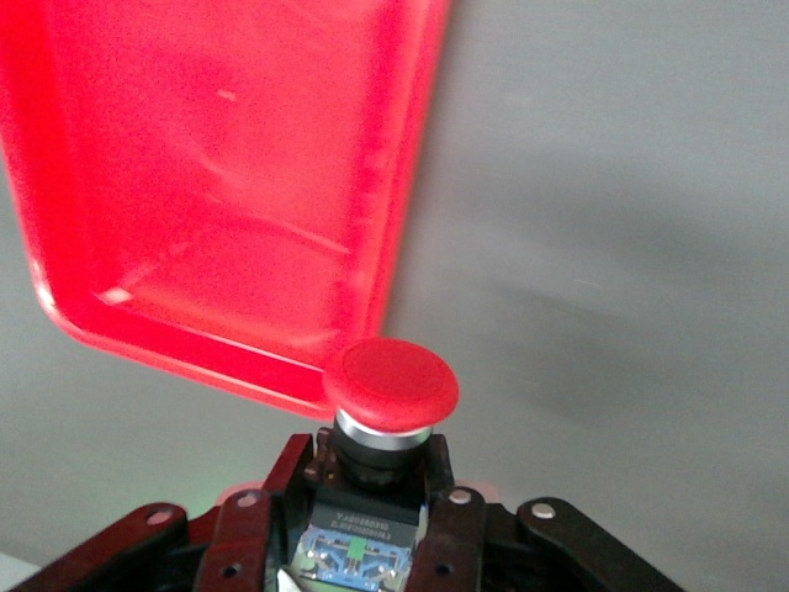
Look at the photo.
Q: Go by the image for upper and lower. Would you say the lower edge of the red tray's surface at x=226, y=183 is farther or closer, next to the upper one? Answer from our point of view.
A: Farther
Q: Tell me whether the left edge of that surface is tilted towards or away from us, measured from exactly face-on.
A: Away
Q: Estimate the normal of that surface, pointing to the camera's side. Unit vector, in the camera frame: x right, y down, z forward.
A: (-0.23, 0.46, -0.85)
